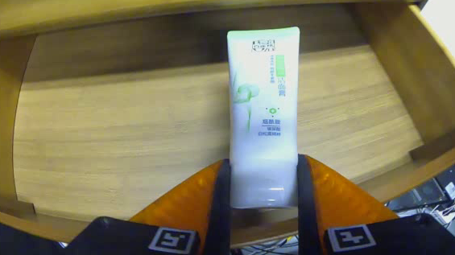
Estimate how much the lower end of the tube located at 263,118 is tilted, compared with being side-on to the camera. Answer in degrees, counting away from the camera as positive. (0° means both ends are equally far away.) -4
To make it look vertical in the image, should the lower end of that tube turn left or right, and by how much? 0 degrees
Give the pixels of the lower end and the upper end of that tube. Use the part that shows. 263,208 and 264,26
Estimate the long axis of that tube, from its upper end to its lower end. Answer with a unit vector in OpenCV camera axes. x=-0.03, y=1.00, z=-0.02
